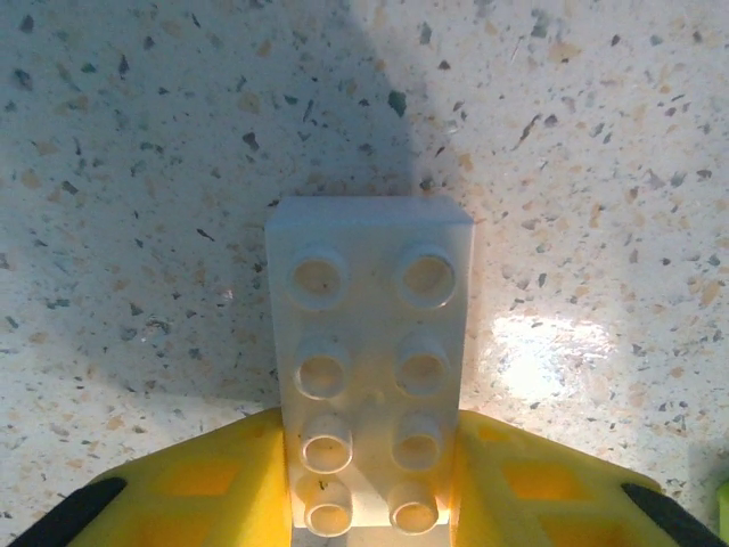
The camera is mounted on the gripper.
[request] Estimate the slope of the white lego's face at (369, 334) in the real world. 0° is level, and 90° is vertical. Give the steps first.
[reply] Normal (right, down, forward): [0.02, 0.35, -0.94]
Up: [0.01, 0.36, -0.93]
Result: 1°
